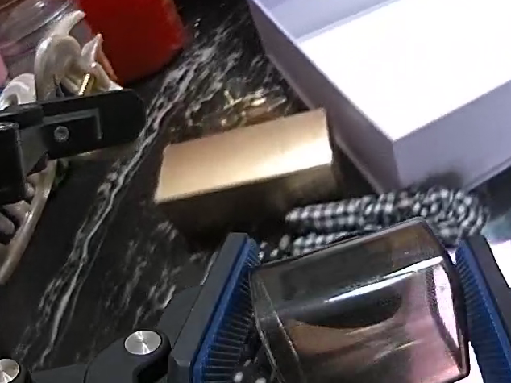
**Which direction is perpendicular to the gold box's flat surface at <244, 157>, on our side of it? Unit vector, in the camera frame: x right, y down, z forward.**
x=-0.33, y=-0.61, z=-0.72

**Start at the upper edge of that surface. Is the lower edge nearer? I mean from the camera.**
yes

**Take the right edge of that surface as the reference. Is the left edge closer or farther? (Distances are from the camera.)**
farther

